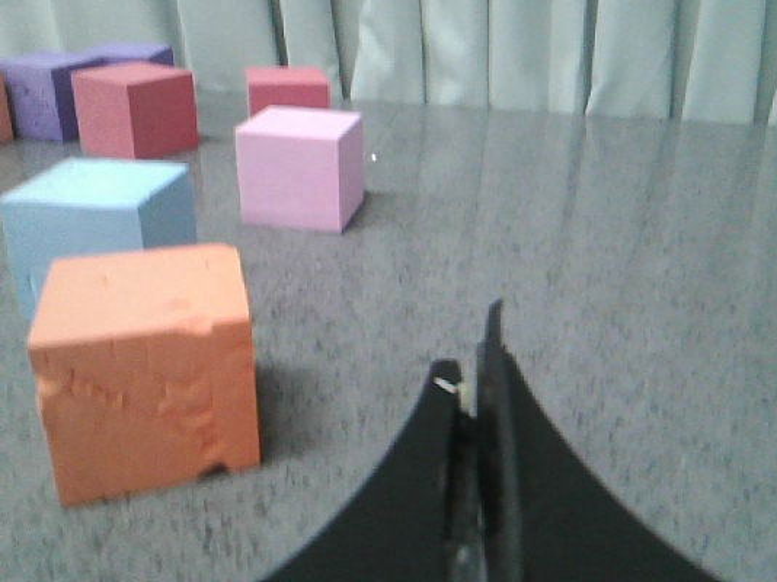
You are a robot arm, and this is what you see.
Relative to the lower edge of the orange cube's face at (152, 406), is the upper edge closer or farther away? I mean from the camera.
closer
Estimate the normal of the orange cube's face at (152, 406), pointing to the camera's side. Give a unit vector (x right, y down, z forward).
(0.28, 0.43, -0.86)
